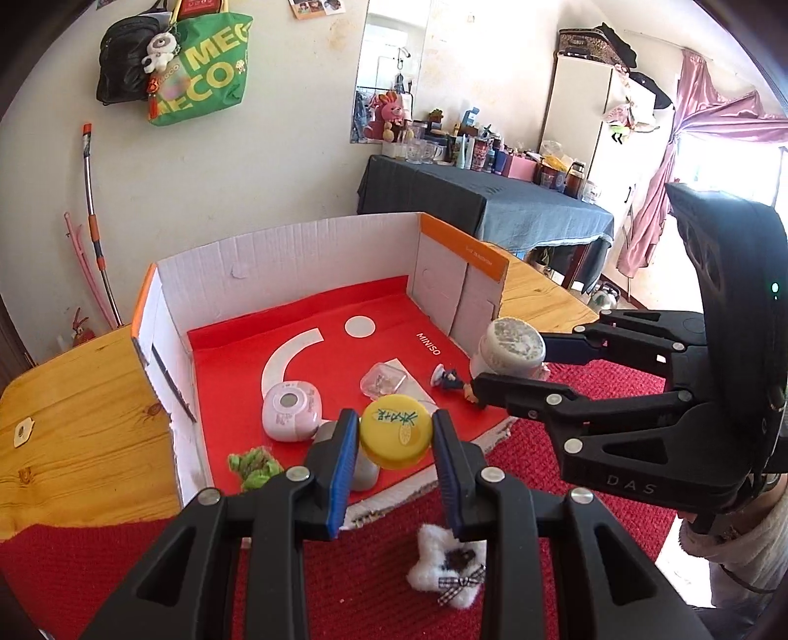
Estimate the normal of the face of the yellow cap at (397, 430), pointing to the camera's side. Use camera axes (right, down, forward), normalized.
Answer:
[0.02, -0.66, -0.75]
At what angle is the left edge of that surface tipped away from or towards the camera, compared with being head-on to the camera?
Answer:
Towards the camera by 2°.
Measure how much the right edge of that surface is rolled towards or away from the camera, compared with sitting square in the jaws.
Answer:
0°.
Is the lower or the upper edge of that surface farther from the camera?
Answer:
The upper edge.
